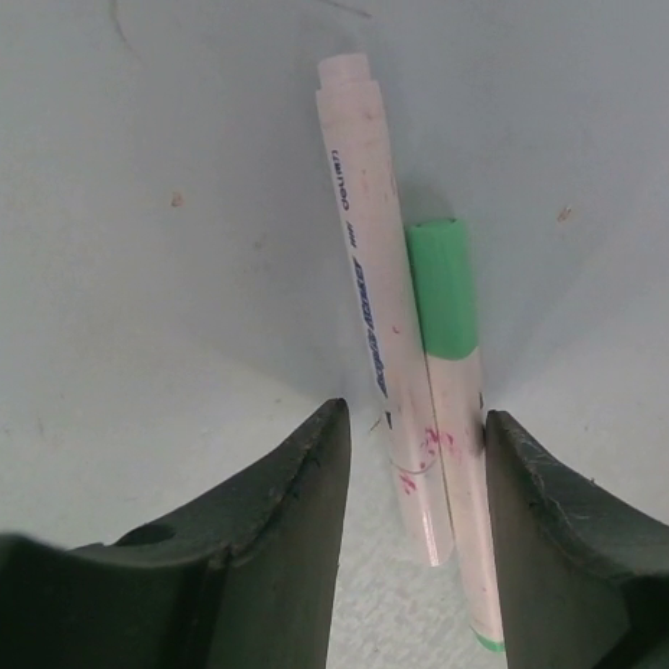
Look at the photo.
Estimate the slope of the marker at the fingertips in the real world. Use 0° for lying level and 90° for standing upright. 2°
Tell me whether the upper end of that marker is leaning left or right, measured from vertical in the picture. left
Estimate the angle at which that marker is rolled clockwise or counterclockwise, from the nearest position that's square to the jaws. 9° counterclockwise
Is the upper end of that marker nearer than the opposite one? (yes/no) yes
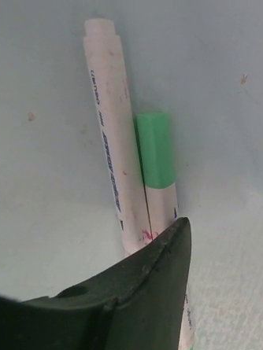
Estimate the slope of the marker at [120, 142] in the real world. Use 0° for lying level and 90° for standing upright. 1°
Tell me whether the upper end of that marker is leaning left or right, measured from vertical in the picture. left
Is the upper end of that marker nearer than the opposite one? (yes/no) yes
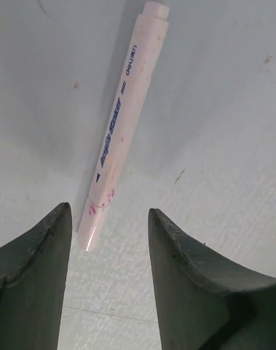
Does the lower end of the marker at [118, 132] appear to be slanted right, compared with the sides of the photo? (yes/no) no
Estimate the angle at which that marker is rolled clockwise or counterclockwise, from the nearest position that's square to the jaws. 18° clockwise
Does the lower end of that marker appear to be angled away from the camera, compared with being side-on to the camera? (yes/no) yes
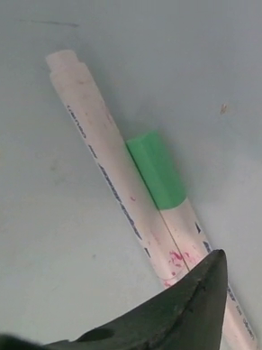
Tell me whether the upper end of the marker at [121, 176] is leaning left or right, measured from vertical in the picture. left
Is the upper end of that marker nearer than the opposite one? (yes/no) yes
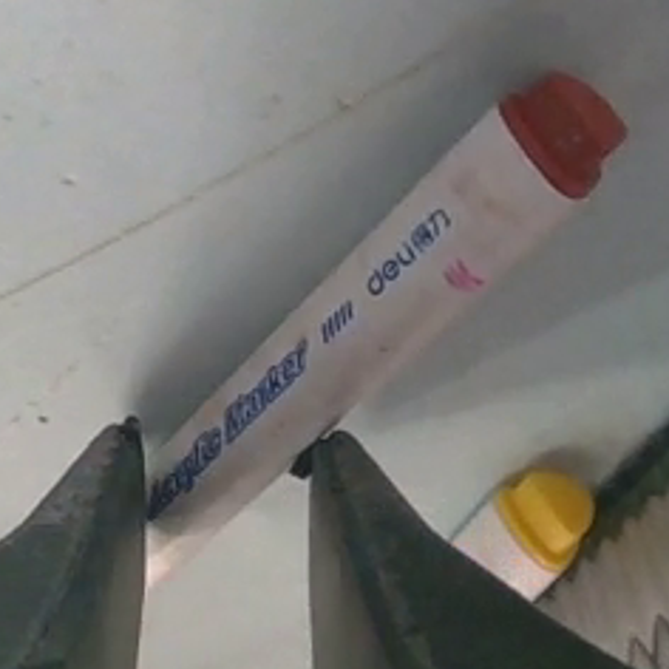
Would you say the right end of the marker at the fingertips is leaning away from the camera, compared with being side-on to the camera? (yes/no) no
